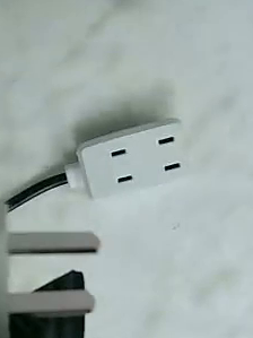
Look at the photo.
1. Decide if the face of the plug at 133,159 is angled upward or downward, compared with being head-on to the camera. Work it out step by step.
Normal (right, down, forward): x=0.17, y=0.28, z=-0.95
Result: Downward.
